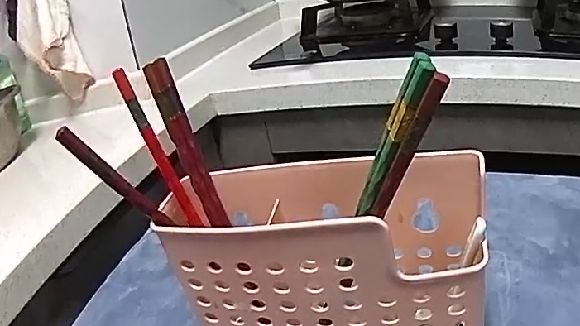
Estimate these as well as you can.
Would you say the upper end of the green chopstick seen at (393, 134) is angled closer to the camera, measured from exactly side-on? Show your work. Ends: upper (427, 54); lower (360, 216)
Axis, lower to upper (right, down, forward): x=0.20, y=-0.80, z=-0.57
Result: Yes.
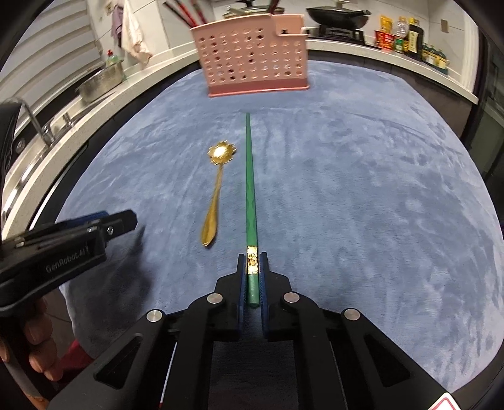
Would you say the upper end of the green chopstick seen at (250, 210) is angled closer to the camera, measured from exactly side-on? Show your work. Ends: upper (247, 113); lower (254, 307)
Axis, lower to upper (right, down, forward): x=-0.03, y=-0.78, z=0.63
Result: No.
